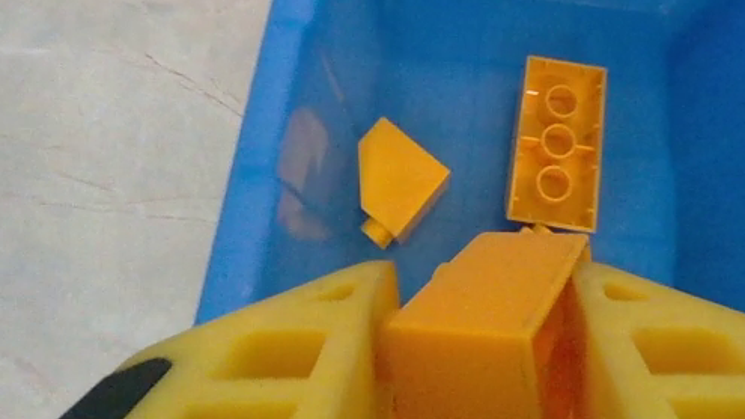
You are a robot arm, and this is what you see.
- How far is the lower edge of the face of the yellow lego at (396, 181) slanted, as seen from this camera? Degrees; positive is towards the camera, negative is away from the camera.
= 10
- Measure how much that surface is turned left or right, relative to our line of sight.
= 4° left
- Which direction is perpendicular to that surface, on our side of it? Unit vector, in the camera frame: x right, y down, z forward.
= x=-0.10, y=-0.12, z=-0.99
